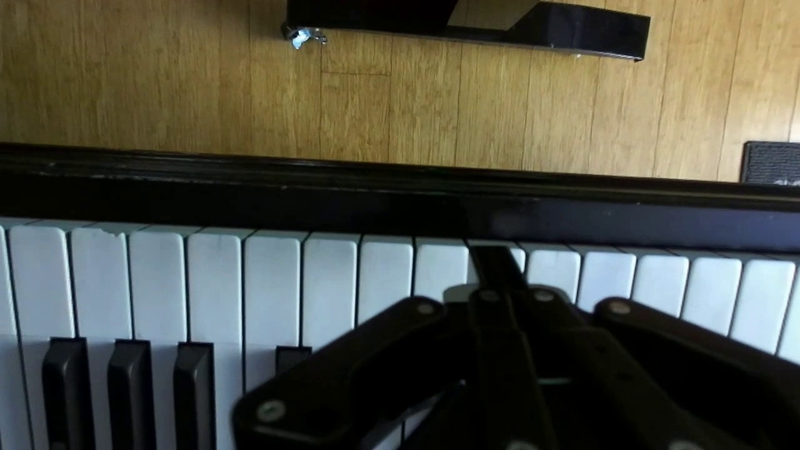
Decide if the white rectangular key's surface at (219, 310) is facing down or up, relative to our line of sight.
down

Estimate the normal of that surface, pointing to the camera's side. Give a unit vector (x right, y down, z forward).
x=0.03, y=0.19, z=-0.98

